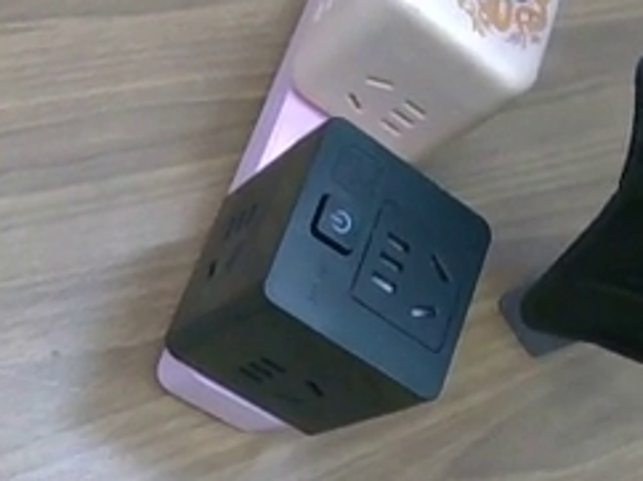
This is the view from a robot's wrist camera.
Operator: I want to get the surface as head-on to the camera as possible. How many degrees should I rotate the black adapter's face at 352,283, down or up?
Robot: Turn it 20° down.
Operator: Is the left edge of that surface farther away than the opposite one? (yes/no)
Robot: No.
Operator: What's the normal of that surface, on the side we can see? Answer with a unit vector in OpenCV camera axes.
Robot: (0.53, -0.33, -0.78)
